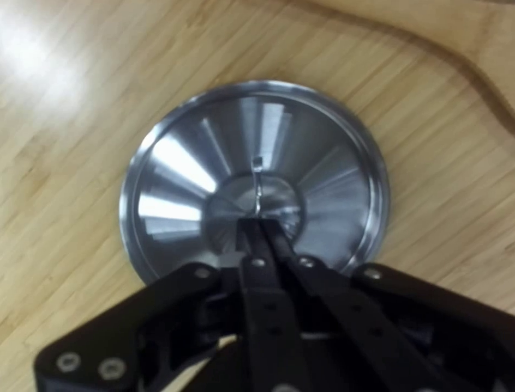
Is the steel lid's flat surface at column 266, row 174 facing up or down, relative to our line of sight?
down

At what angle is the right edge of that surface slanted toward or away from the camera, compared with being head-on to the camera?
away by 10 degrees

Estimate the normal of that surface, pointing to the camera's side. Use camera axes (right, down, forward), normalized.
x=0.15, y=0.31, z=-0.94

